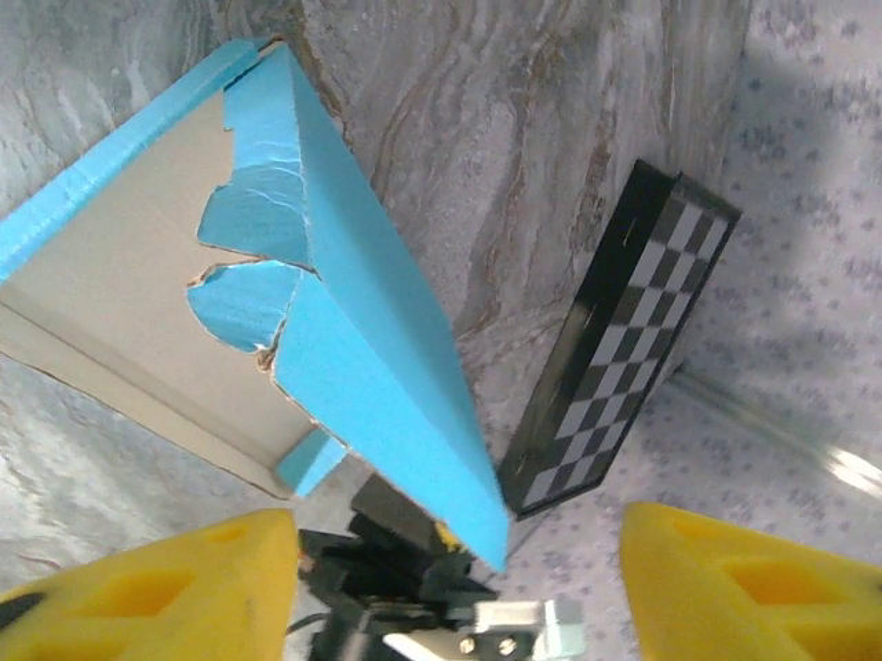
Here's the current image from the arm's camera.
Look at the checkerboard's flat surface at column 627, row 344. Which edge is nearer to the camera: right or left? Left
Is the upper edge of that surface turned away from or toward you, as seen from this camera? Toward
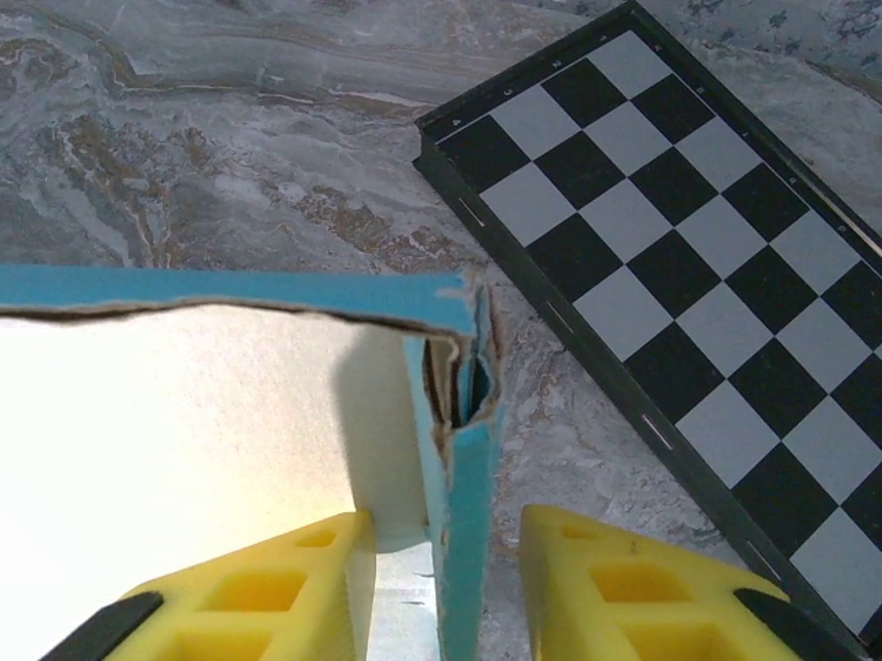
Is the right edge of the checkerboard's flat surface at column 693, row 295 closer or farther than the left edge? Farther
